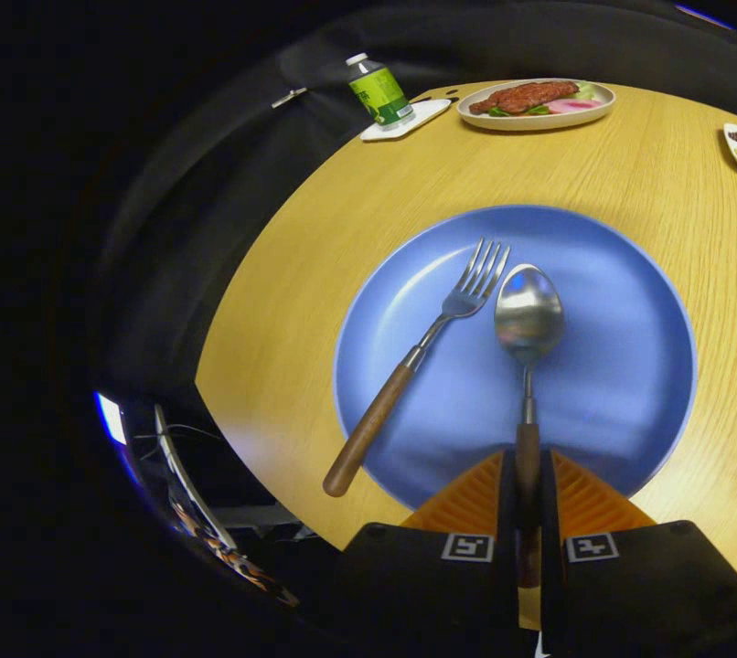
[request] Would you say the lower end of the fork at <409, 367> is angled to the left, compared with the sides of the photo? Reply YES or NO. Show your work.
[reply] Ends: lower <328, 494>; upper <508, 246>
Result: YES
